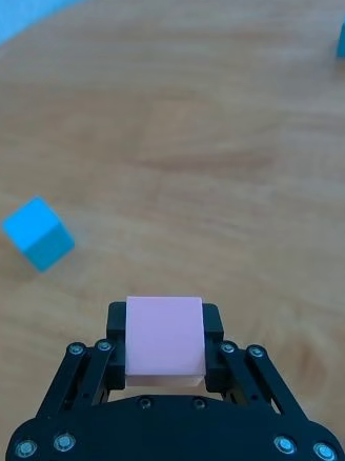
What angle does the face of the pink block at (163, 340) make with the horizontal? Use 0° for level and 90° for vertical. 12°
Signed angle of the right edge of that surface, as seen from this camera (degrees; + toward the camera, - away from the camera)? -2
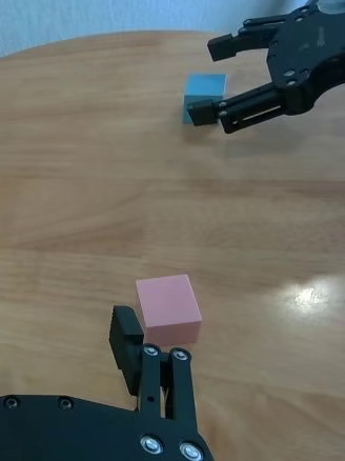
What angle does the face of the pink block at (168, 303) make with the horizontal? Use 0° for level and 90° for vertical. 4°
